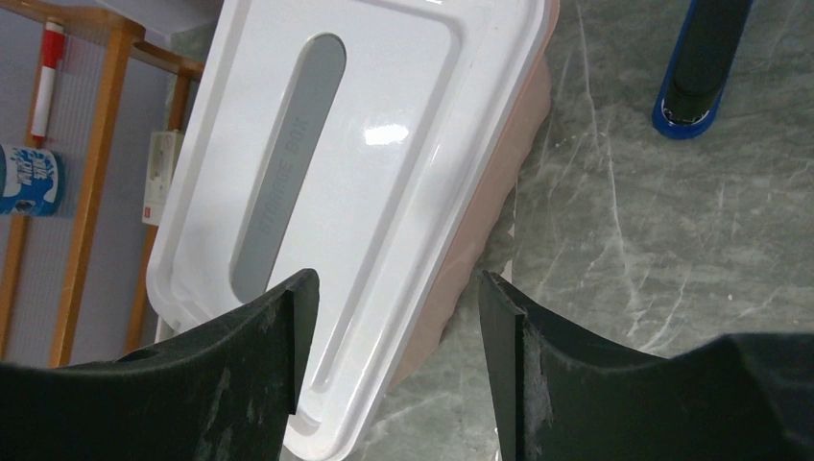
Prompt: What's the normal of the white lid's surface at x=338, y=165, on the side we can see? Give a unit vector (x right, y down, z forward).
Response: (-0.49, -0.01, -0.87)

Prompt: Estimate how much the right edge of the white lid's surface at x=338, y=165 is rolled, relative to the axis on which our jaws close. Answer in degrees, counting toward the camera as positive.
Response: 28

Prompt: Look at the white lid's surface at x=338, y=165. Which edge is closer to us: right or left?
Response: The right edge

